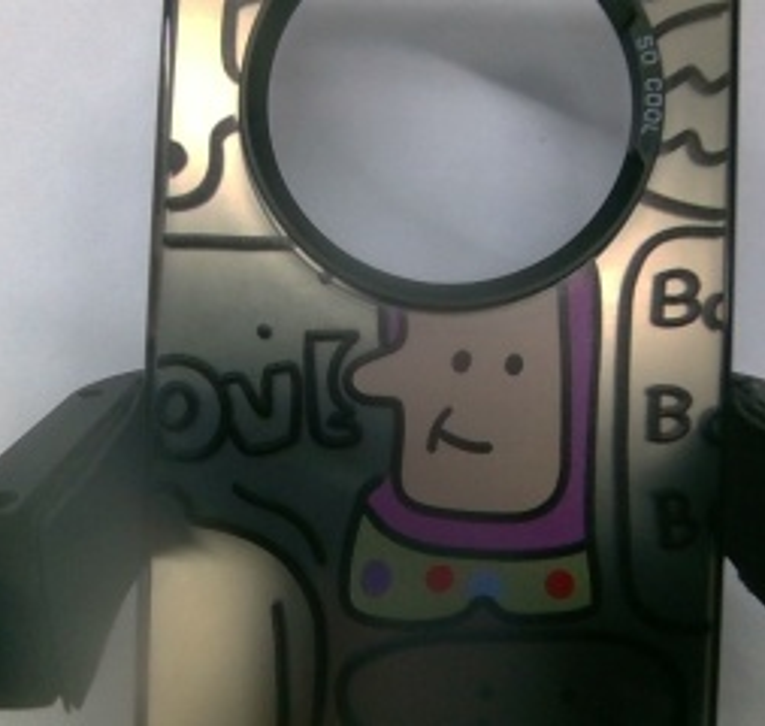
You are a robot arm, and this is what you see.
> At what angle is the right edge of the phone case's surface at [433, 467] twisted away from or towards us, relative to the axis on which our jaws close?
1° towards
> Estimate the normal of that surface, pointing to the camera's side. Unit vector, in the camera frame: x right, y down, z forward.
[0.02, 0.01, -1.00]
